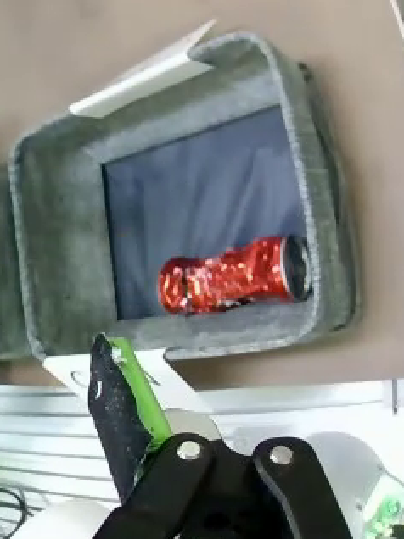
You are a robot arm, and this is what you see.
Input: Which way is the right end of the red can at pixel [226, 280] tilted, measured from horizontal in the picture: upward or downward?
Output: up
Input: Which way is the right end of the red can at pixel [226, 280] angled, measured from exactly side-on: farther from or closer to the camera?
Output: closer
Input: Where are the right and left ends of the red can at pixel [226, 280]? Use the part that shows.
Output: [293, 264] and [158, 294]
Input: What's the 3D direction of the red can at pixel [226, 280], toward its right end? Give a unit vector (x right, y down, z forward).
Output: x=0.82, y=-0.18, z=-0.55
